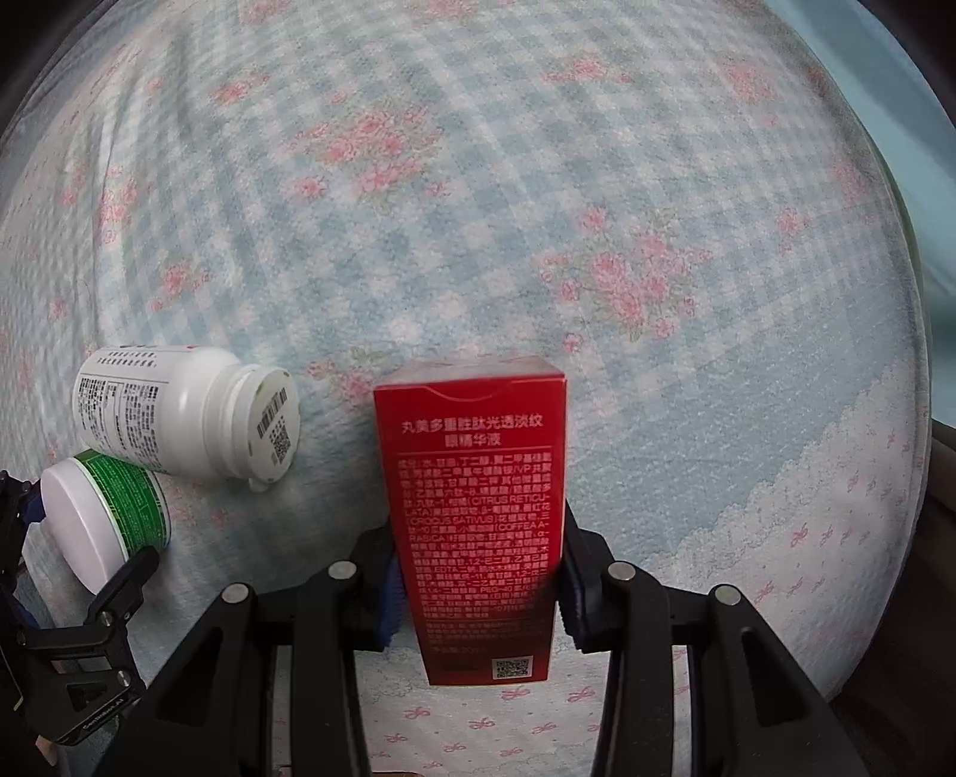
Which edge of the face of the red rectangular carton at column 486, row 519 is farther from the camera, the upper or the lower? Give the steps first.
Normal (right, down, forward): x=-0.01, y=0.18, z=-0.98
Result: Lower

